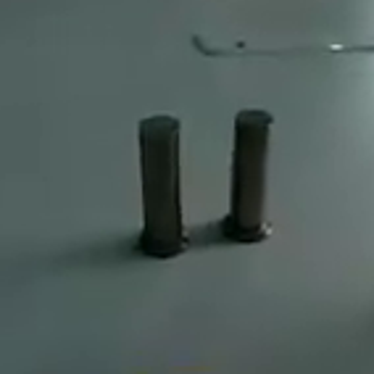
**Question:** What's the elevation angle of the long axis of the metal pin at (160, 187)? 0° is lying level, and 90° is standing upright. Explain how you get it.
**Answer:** Ends: upper (160, 117); lower (164, 257)
Axis, lower to upper (right, down, forward): x=0.00, y=-0.85, z=-0.53
Up: x=-0.01, y=-0.84, z=-0.54
Result: 89°

